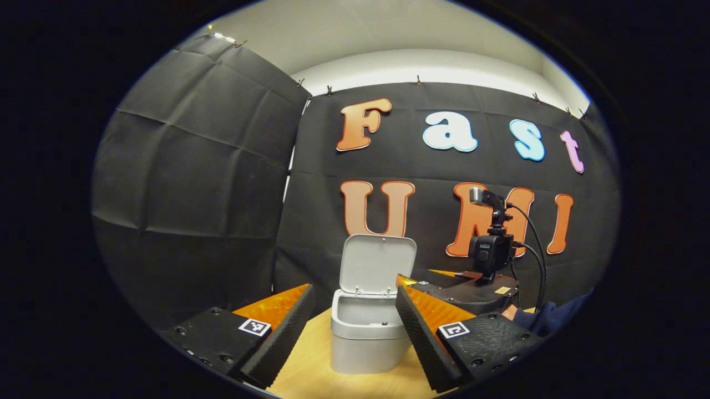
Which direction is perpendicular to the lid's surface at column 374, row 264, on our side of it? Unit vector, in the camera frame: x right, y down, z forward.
(0.05, -0.07, -1.00)
